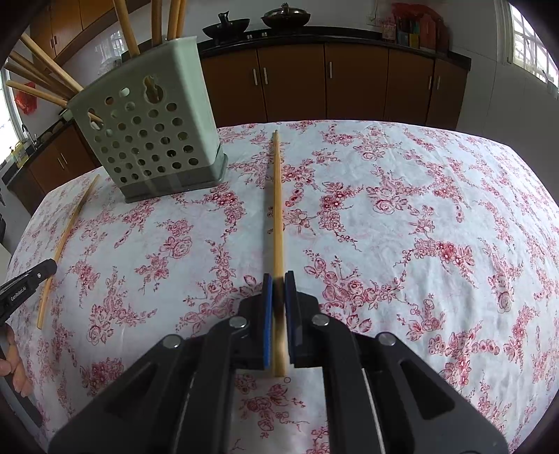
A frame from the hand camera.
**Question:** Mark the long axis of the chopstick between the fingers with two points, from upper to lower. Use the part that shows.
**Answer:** 276,130 and 280,376

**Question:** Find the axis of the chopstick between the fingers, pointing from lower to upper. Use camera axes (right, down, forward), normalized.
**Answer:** x=-0.02, y=-0.77, z=0.64

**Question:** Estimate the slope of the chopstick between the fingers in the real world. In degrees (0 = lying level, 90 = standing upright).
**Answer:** 0°.

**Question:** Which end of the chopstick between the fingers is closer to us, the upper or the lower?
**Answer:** Lower.

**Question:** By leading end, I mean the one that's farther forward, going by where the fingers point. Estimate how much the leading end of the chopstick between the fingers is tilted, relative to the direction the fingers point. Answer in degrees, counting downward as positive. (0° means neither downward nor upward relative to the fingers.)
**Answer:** -36

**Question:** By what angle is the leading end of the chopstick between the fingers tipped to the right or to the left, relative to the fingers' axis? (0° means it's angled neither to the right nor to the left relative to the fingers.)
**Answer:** Left by 1°.

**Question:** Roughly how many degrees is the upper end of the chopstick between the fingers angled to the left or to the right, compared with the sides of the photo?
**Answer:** Left by 1°.

